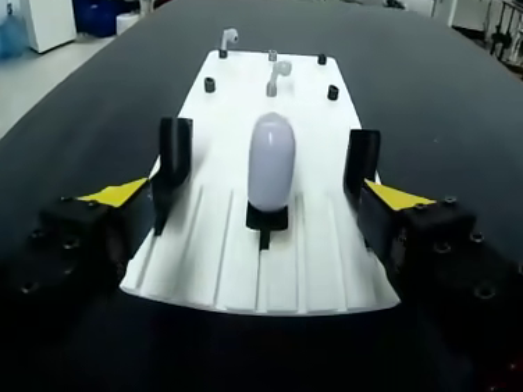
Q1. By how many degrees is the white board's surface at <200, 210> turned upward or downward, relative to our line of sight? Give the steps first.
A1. Normal (right, down, forward): x=0.04, y=-0.63, z=-0.78
Result: Upward by 36 degrees

